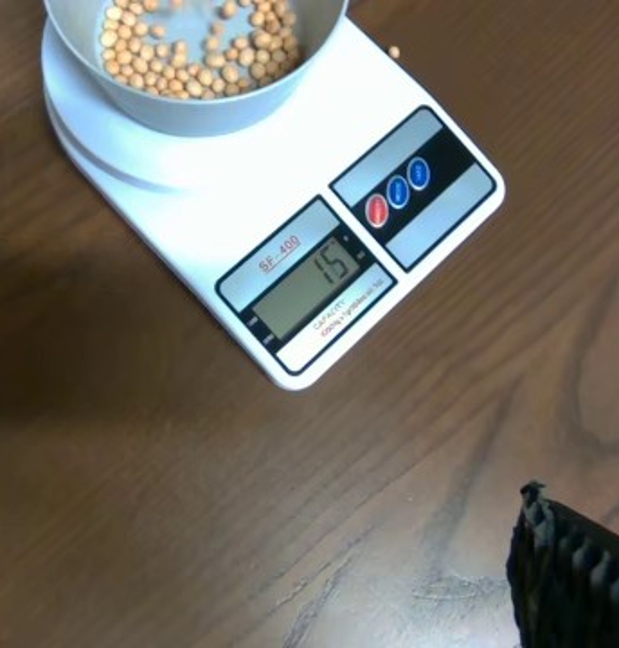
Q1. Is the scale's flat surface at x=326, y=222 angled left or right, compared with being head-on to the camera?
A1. Right

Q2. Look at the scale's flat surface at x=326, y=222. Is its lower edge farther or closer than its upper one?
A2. Closer

